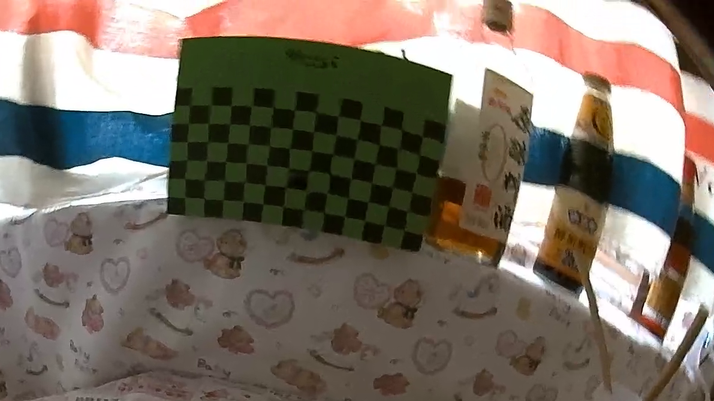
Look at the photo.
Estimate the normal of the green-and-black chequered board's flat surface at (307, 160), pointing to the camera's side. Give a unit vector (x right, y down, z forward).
[0.08, 0.12, -0.99]

